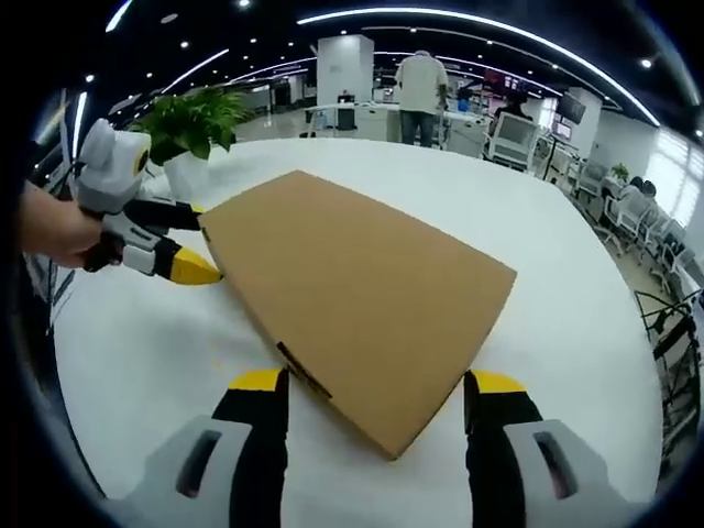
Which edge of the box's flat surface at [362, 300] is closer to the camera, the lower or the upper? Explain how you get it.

Normal (right, down, forward): x=-0.06, y=-0.72, z=-0.69
Result: Lower.

